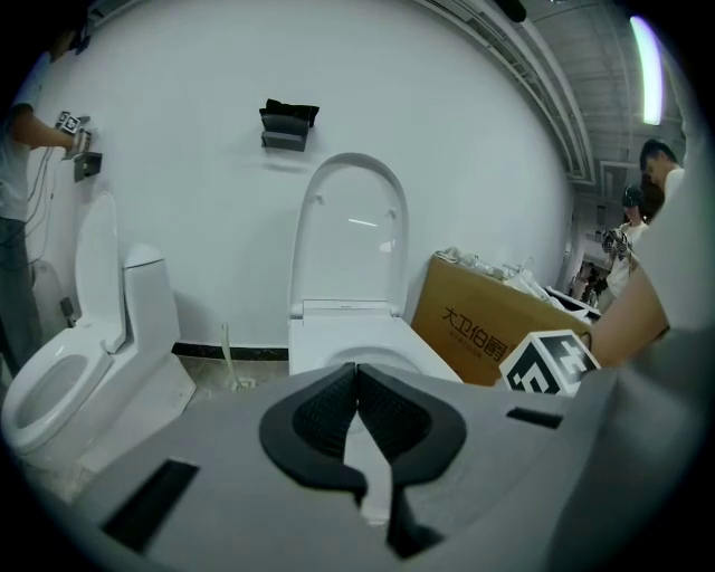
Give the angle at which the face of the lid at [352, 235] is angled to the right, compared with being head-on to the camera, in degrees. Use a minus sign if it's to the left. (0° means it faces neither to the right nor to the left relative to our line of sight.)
18
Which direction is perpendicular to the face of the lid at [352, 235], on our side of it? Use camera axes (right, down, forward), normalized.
[0.33, 0.18, -0.93]
